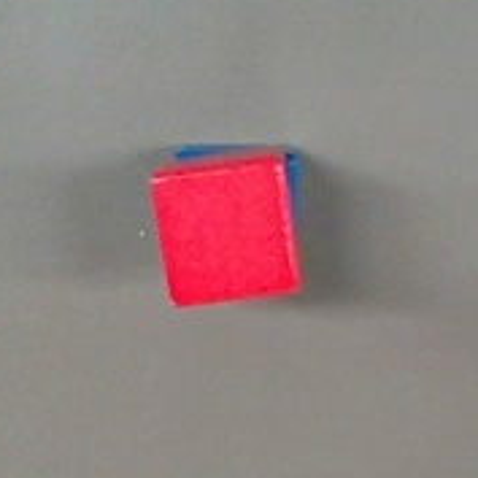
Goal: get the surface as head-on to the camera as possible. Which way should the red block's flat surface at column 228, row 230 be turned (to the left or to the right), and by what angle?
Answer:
turn it to the right by 4 deg
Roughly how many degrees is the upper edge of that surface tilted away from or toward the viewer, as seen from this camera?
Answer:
toward the viewer by 7 deg
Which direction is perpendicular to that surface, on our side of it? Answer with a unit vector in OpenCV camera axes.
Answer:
[-0.07, 0.13, -0.99]
